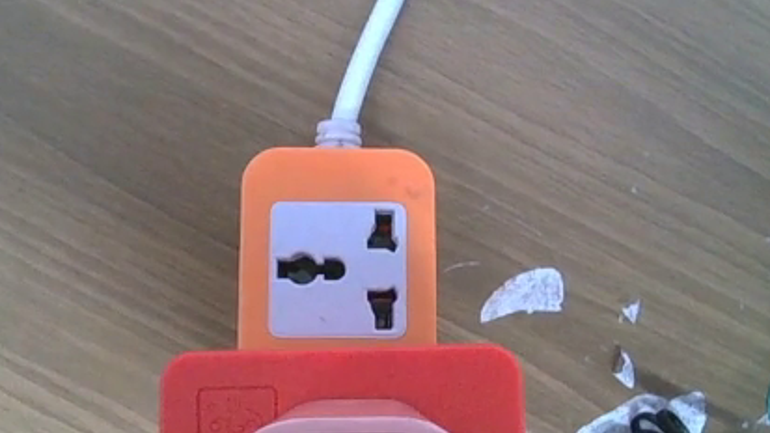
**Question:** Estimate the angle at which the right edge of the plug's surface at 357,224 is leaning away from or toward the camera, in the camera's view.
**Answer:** Away by 2°

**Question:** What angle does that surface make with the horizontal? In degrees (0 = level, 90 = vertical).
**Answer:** 8°

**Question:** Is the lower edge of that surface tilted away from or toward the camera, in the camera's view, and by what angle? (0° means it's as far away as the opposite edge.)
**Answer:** Toward by 18°

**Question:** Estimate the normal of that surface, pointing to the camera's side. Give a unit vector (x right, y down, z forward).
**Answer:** x=0.06, y=-0.32, z=-0.94

